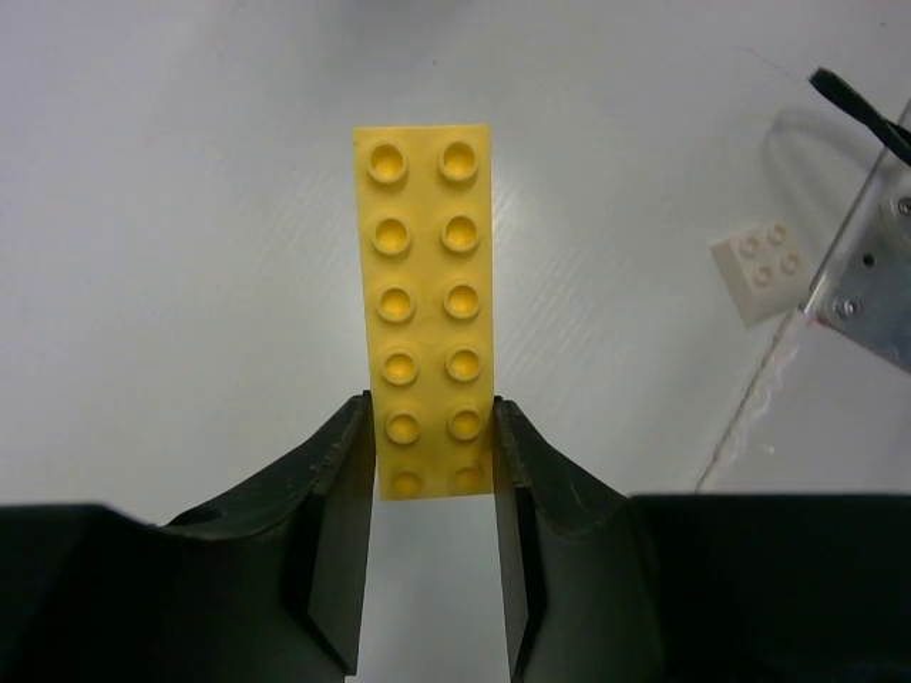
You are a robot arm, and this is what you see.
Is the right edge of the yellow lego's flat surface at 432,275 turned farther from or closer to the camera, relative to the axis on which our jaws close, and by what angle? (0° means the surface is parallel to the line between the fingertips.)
2 deg farther from the camera
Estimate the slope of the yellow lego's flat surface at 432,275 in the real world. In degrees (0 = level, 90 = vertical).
16 deg
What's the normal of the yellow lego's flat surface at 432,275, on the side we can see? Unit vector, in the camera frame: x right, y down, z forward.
x=0.04, y=0.20, z=-0.98
